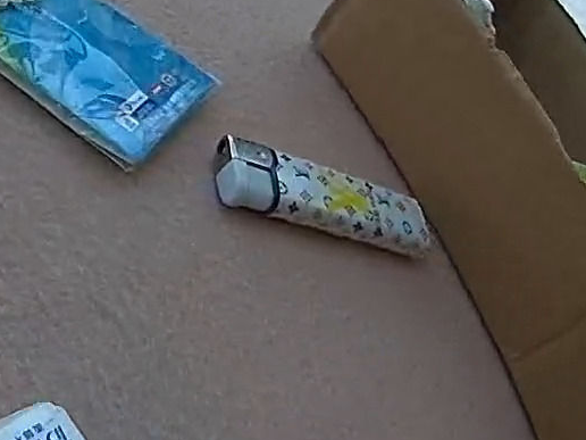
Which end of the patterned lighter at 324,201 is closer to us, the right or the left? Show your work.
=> Ends: right 436,240; left 211,165
Axis, left to right (right, down, forward): [0.80, 0.23, 0.56]
Result: Left
